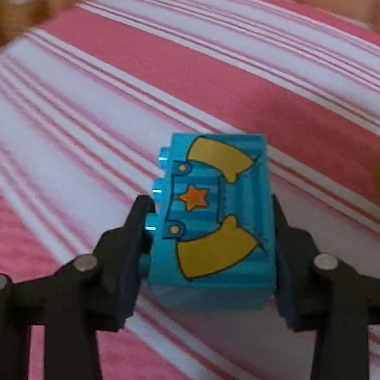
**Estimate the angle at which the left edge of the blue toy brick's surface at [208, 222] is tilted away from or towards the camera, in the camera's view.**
1° away from the camera

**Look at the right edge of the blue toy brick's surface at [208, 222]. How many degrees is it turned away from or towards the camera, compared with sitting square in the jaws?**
2° towards the camera

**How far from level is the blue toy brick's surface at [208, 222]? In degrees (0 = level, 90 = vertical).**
4°

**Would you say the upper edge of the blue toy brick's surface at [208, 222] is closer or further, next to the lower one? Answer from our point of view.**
further

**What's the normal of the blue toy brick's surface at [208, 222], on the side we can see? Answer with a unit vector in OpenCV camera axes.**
x=-0.07, y=-0.57, z=-0.82

